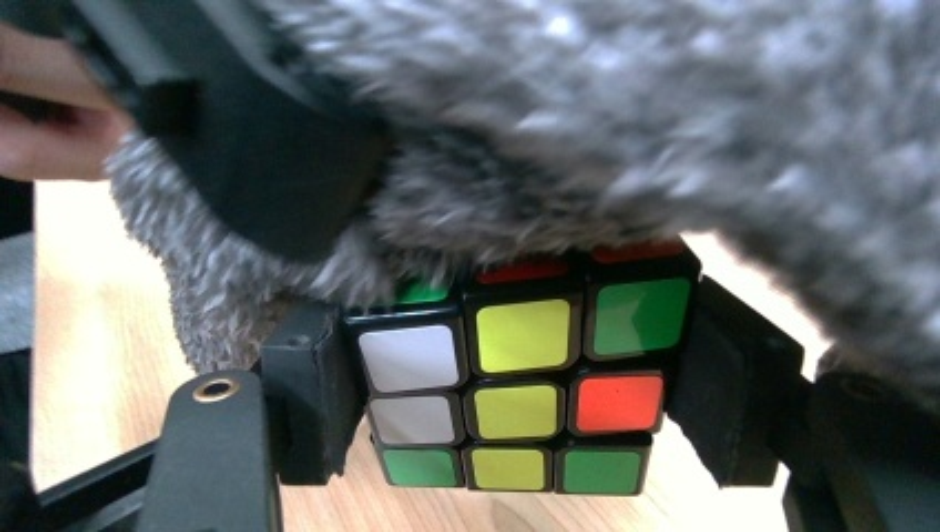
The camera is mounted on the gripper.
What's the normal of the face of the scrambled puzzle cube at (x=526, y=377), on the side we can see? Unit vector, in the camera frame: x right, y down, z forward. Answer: [-0.01, 0.43, -0.90]
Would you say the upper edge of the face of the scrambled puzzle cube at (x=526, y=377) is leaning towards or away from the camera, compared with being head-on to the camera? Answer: Towards the camera
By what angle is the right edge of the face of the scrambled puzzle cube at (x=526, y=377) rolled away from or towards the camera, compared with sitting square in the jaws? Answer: Towards the camera by 1°
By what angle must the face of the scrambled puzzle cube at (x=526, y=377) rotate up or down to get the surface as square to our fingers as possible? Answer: Turn it up by 7°
